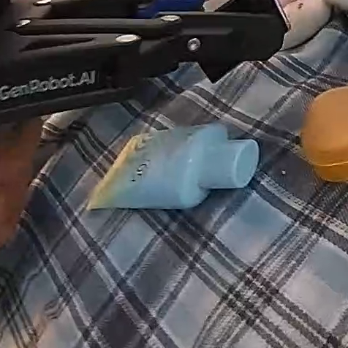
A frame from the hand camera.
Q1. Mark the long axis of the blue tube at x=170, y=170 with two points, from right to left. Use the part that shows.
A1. x=259, y=147 and x=84, y=196

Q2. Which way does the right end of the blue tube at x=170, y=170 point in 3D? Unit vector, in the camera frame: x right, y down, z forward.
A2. (0.75, -0.18, -0.64)

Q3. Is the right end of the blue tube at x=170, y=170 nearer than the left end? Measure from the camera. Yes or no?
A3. yes

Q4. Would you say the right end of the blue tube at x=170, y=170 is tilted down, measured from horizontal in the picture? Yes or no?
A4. no

